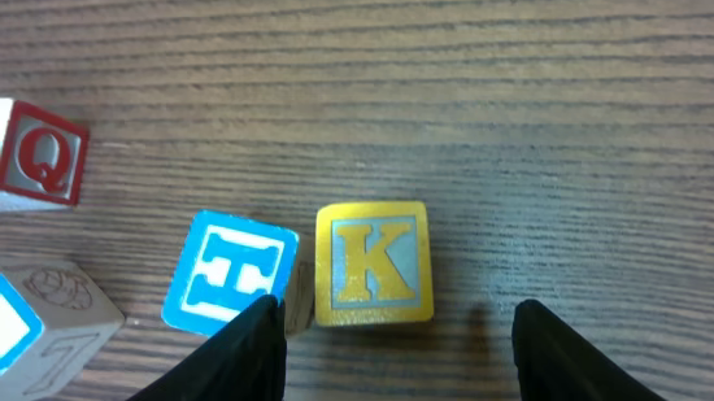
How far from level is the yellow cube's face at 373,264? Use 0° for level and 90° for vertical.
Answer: 1 degree
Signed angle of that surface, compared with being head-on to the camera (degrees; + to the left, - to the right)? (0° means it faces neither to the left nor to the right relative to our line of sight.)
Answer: 7
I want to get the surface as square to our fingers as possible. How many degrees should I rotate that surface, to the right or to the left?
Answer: turn it 2 degrees right
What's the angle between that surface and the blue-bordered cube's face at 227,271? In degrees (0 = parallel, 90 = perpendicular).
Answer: 1 degree
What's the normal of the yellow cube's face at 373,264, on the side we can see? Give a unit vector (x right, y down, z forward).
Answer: [-0.16, -0.18, -0.97]
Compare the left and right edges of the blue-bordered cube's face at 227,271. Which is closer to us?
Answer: right
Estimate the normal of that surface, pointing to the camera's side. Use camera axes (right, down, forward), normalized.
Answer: [-0.17, -0.20, -0.96]
